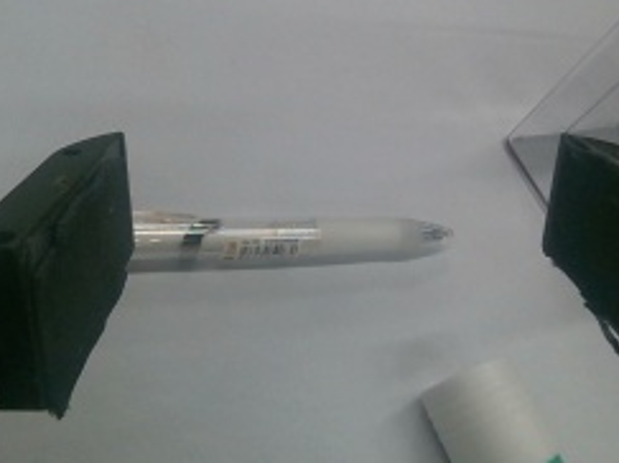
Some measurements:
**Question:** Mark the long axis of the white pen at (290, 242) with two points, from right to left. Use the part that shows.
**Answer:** (452, 240) and (129, 244)

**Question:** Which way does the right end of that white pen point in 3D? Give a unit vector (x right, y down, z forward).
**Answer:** [0.92, -0.01, 0.39]

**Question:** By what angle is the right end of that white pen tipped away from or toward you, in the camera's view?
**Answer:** 23° away

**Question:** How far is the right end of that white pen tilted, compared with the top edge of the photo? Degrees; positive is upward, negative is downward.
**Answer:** 1

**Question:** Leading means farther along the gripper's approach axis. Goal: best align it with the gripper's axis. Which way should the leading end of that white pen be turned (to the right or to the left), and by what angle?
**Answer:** turn it 72° left

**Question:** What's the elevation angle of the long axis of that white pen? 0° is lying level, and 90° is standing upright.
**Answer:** 2°

